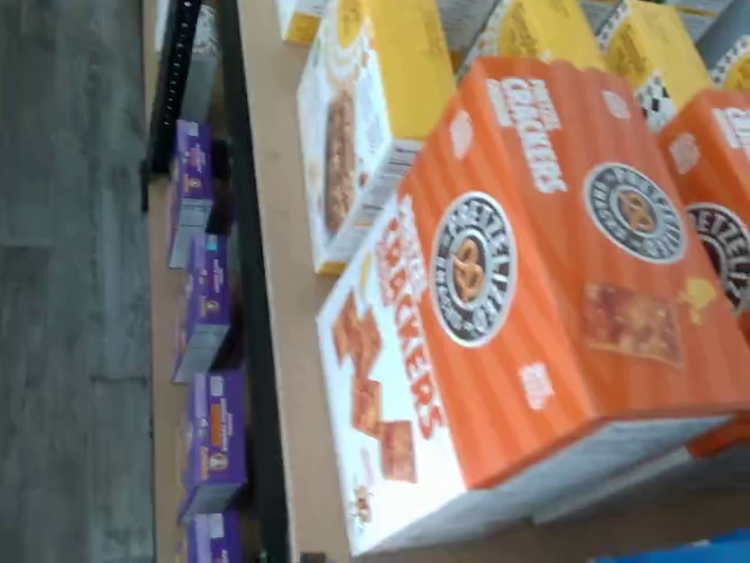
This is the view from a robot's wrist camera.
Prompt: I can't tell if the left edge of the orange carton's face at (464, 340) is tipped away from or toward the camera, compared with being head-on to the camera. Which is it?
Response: away

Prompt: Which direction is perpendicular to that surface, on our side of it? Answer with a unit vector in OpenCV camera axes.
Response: (-0.92, -0.02, -0.40)

